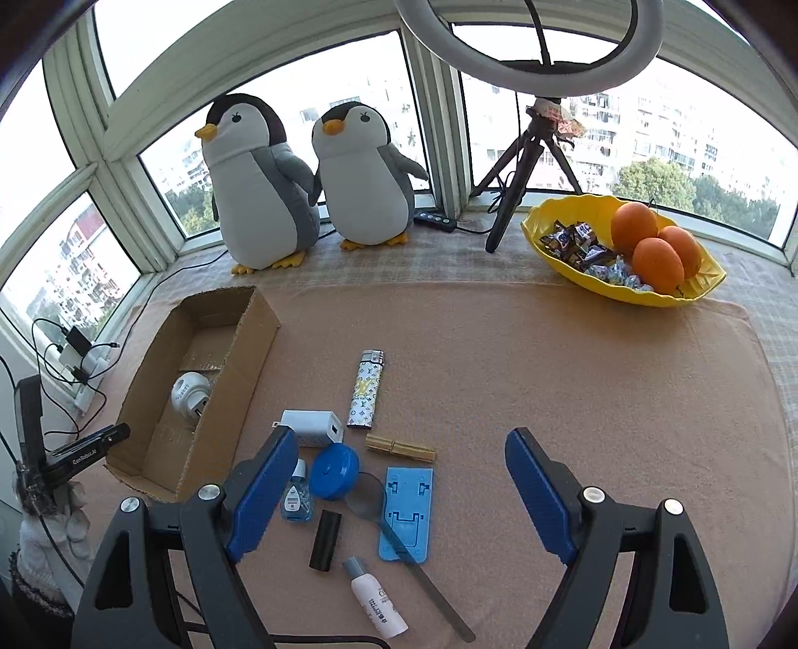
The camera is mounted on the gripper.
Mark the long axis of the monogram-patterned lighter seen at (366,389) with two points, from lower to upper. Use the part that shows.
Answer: (358,428) and (373,349)
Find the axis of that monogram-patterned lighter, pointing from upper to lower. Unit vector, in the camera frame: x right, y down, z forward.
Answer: x=-0.11, y=0.75, z=-0.65
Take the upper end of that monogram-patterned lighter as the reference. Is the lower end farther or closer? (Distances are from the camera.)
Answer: Closer.
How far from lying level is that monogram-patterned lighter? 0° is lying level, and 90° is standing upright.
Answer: 0°.
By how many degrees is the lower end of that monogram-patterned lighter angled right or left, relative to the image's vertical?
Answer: Left by 11°.
